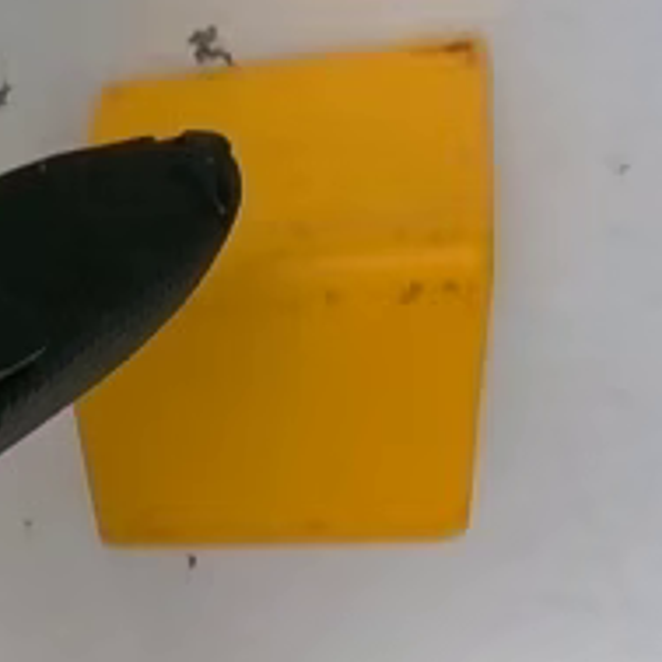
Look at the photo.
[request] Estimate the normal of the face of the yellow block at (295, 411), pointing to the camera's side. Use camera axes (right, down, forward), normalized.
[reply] x=-0.01, y=0.59, z=-0.81
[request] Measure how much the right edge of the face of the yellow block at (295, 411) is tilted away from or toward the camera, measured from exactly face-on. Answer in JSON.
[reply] {"direction": "toward", "degrees": 2}
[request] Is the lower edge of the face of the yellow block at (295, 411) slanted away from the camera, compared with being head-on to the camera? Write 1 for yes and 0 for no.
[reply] 1
